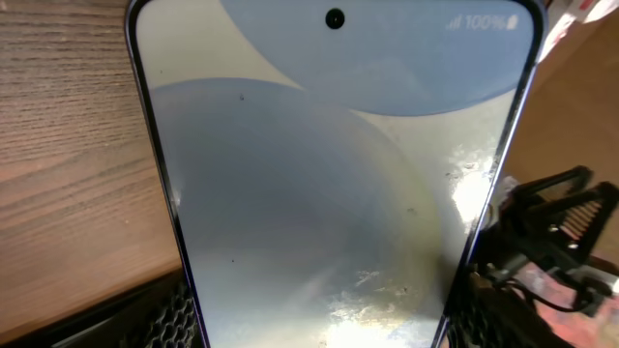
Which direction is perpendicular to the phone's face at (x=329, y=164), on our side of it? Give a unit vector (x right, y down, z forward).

[-0.03, 0.46, -0.89]

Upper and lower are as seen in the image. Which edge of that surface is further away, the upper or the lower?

the lower edge

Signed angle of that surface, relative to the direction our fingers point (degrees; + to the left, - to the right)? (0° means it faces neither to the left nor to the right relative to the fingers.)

2

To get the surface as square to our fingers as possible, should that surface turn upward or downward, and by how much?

turn it 1° upward

